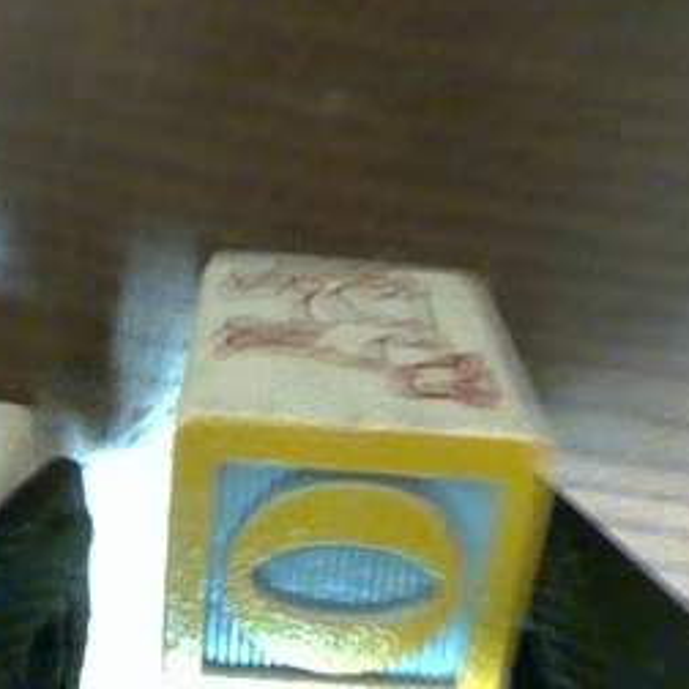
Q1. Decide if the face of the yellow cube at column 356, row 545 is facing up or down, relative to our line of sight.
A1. down

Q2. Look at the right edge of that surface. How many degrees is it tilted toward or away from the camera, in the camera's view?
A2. 5° away from the camera

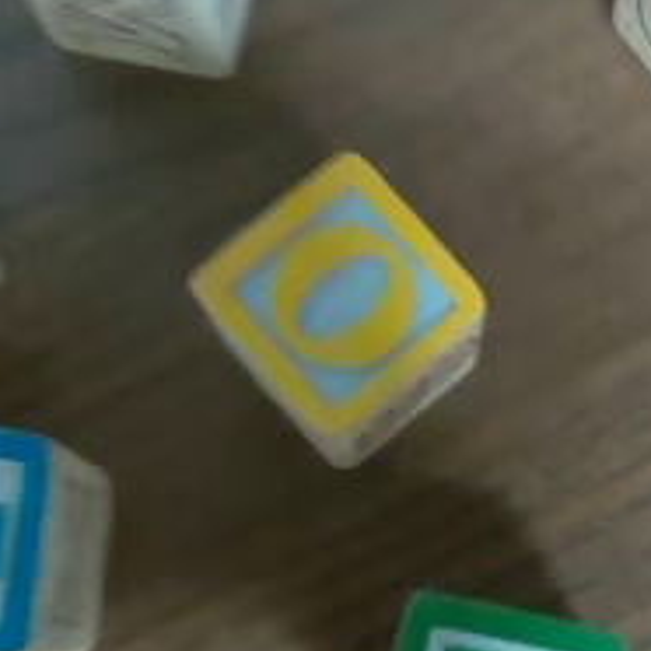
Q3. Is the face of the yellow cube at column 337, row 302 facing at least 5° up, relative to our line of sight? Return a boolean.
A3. true

